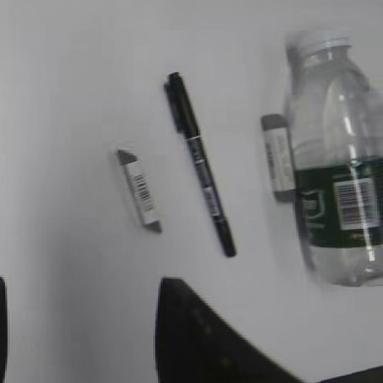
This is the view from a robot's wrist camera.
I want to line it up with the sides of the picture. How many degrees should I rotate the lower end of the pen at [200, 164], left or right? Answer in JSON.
{"turn": "left", "degrees": 19}

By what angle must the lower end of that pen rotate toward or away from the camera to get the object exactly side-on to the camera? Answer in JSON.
{"turn": "toward", "degrees": 4}

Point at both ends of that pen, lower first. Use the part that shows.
[232, 256] and [170, 74]

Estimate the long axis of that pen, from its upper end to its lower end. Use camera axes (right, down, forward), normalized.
(0.31, 0.94, 0.11)

